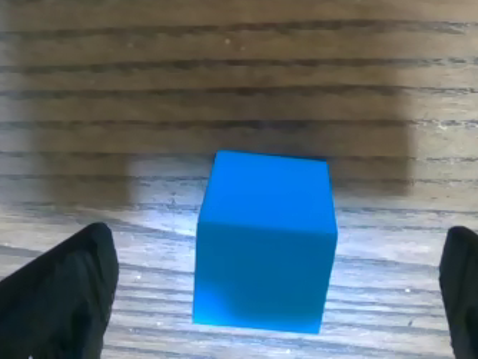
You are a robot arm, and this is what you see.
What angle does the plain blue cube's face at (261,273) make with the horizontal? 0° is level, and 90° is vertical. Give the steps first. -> Normal (right, down, forward): [-0.07, 0.44, -0.90]
Up: [-0.07, 0.50, -0.86]
Result: 4°
